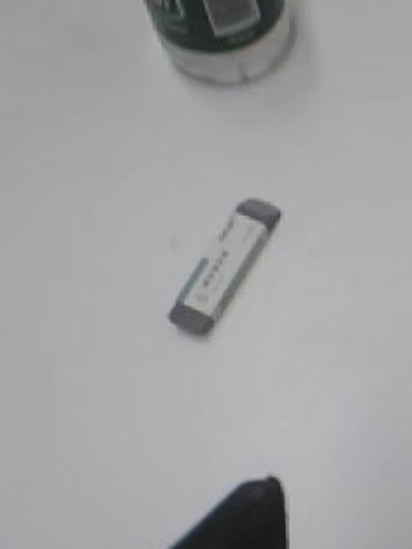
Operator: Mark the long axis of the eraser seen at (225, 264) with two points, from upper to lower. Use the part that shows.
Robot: (266, 200) and (184, 329)
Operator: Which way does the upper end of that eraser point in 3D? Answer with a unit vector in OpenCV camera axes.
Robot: (0.50, -0.82, 0.29)
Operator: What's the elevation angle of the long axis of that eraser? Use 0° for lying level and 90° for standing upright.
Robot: 1 degree
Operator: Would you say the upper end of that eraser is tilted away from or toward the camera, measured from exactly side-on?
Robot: Away
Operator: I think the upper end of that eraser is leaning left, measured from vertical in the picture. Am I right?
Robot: No
